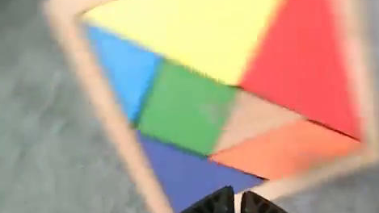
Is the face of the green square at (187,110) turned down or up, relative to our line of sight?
Down.
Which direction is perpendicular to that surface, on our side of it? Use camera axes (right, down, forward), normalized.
[-0.11, 0.27, -0.96]
